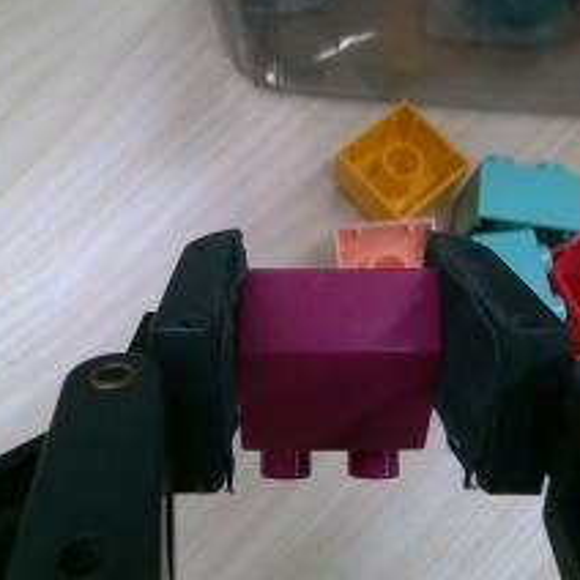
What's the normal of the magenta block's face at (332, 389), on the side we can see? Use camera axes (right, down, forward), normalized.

(0.02, 0.48, -0.88)

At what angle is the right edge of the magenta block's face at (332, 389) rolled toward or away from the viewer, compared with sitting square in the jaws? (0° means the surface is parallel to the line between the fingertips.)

1 degree away.

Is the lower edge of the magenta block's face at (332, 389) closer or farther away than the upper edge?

Farther away.

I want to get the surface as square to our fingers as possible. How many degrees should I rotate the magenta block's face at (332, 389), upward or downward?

Turn it 8 degrees up.

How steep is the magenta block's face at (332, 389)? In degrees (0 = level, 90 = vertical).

44 degrees.

